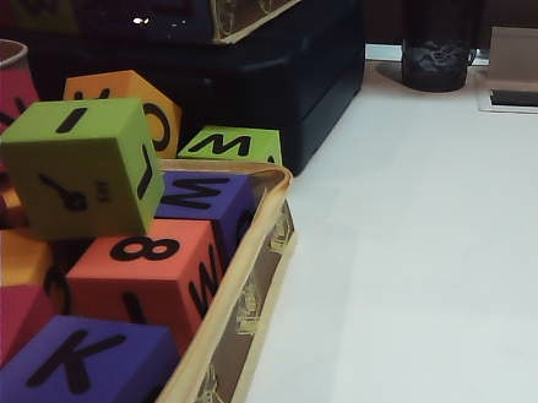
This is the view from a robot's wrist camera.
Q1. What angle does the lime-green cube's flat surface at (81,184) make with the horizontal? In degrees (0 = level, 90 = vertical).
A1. 90°

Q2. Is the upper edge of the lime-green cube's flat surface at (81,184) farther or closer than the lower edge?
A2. closer

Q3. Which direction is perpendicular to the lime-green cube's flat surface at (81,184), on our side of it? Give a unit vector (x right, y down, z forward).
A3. (-0.04, 0.47, -0.88)

